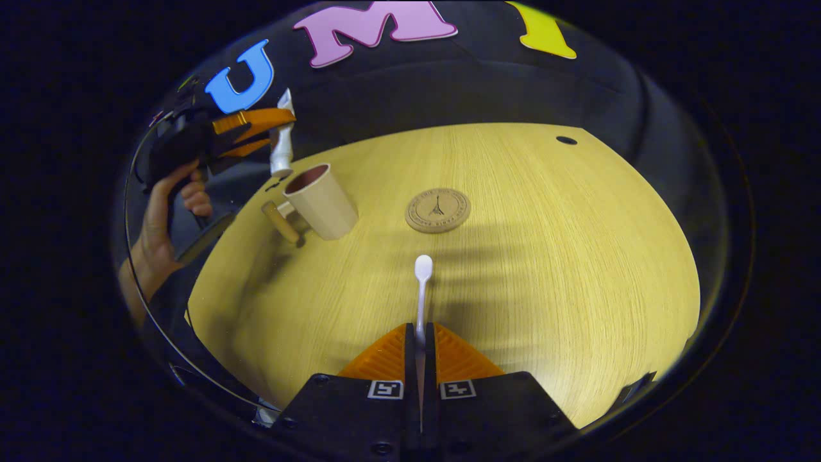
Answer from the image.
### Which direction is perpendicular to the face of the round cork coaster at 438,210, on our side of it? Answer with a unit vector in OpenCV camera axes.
x=-0.30, y=-0.63, z=-0.71

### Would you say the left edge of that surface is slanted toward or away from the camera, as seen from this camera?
Away from the camera.

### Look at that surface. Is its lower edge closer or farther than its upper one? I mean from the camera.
Closer.

